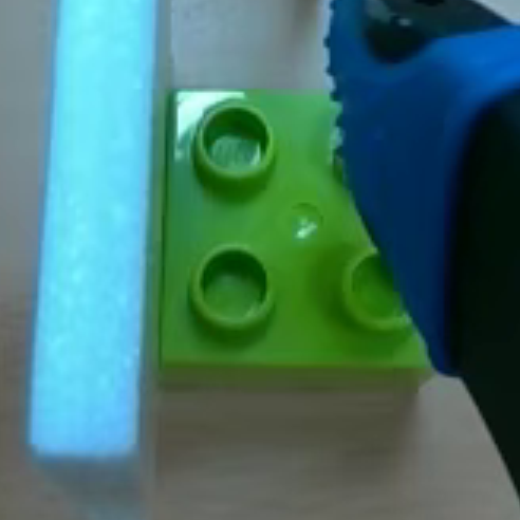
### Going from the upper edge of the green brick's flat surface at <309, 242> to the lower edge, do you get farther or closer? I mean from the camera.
Closer.

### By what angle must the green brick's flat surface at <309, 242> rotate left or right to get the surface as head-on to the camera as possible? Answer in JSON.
{"turn": "left", "degrees": 5}

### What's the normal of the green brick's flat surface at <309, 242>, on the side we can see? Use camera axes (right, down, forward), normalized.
x=0.05, y=-0.14, z=-0.99

